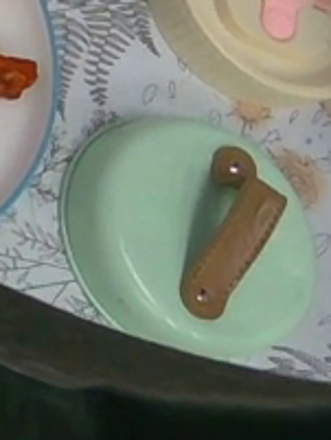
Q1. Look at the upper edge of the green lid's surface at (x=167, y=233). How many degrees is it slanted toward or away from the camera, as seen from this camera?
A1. Away by 11°

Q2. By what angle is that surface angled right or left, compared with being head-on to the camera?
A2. Right by 42°

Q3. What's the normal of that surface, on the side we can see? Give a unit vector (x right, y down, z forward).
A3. (0.66, -0.15, -0.74)

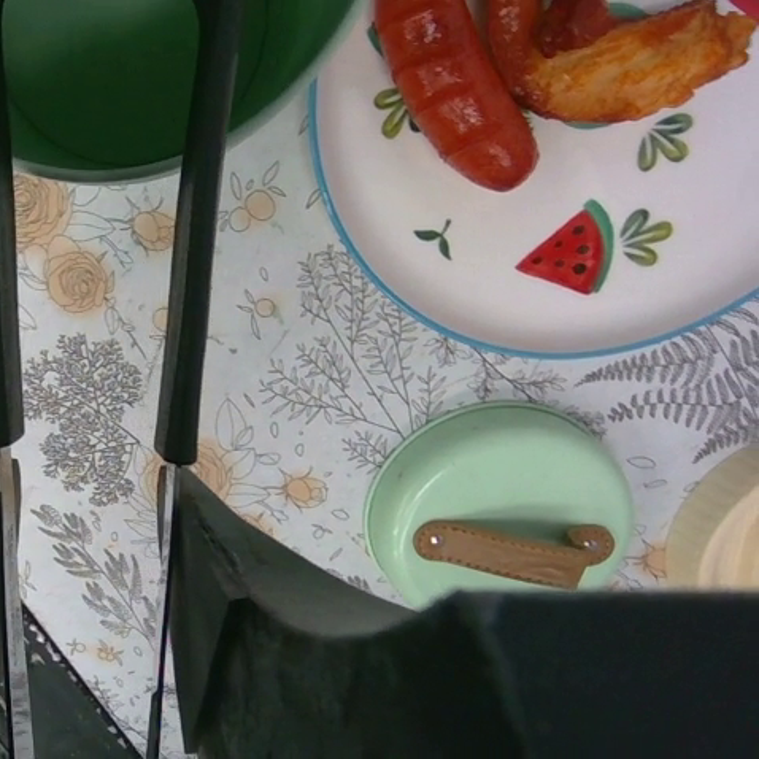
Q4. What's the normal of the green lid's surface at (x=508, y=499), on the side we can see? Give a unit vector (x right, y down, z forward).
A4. (0.28, 0.29, -0.91)

